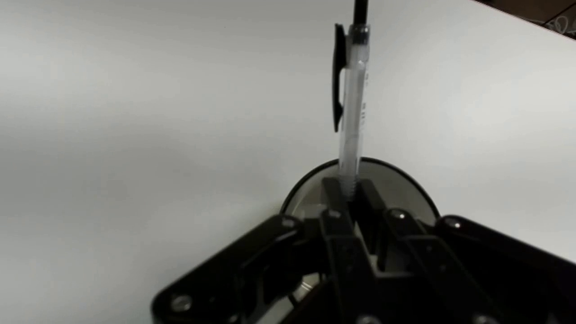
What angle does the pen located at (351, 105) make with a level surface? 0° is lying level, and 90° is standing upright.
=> 34°.
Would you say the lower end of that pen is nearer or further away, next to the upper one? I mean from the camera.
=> Further away.
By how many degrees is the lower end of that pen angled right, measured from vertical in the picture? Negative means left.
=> -2
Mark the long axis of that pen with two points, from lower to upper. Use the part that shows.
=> (347, 200) and (355, 0)
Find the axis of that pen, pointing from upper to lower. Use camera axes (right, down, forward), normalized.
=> [0.03, 0.93, 0.36]
